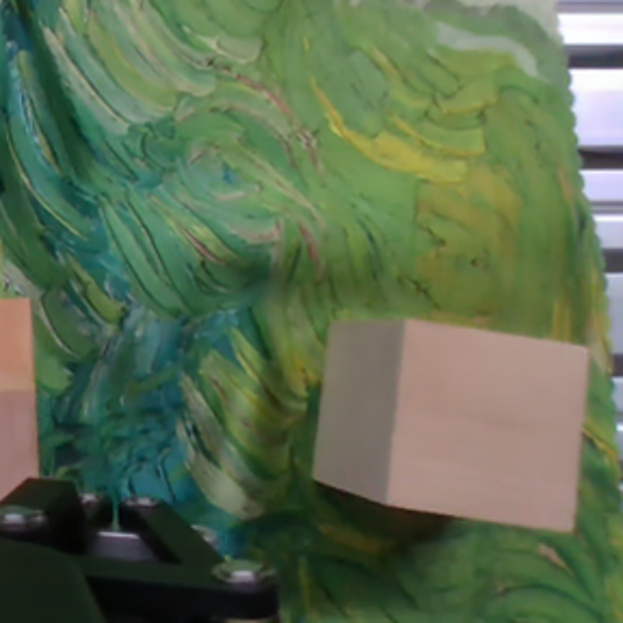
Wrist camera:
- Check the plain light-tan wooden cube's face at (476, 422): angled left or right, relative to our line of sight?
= right
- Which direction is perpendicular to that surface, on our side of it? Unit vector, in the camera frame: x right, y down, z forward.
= [0.39, -0.02, -0.92]
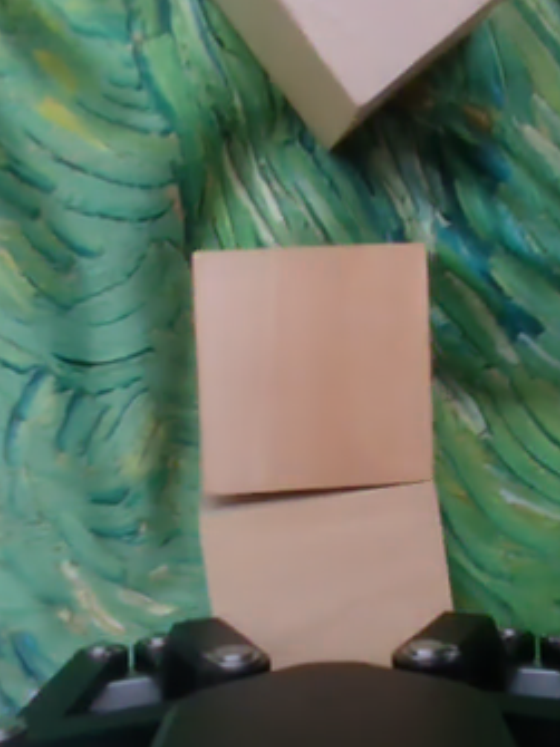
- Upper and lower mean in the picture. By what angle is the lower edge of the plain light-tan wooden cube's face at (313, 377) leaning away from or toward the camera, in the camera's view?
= 5 degrees away
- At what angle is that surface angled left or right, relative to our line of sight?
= 6 degrees right
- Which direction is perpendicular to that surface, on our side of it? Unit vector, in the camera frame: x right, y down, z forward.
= [0.07, 0.09, -0.99]
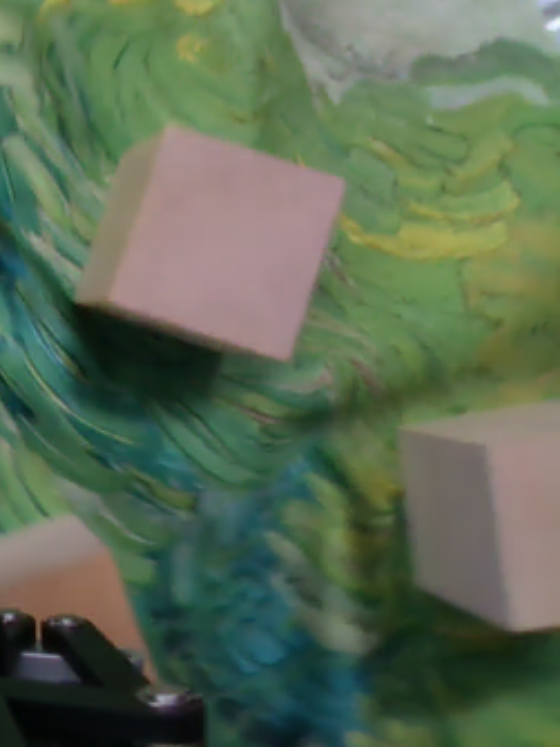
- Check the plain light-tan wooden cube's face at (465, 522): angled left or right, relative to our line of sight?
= left
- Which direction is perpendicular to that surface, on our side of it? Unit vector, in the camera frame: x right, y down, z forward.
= [-0.92, 0.15, -0.35]
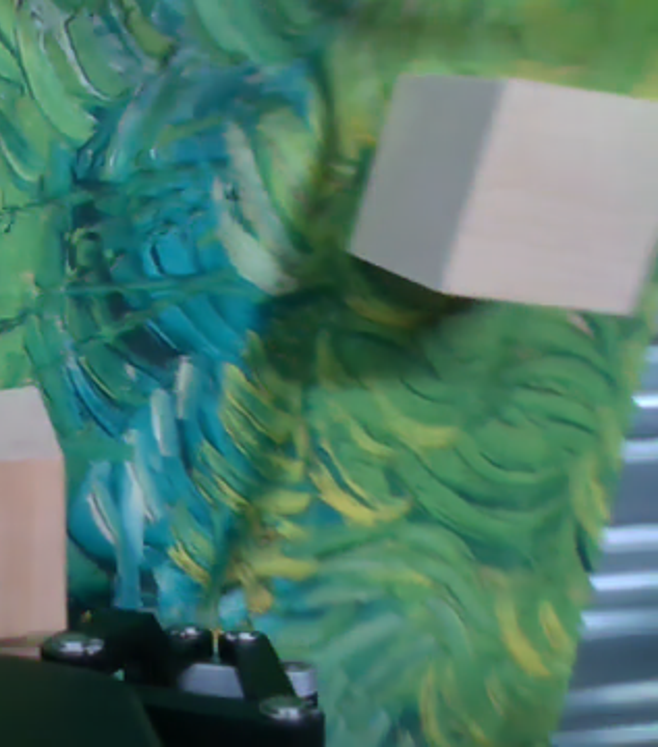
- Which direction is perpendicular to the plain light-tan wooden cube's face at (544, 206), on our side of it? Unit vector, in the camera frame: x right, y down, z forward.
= [0.41, 0.35, -0.84]
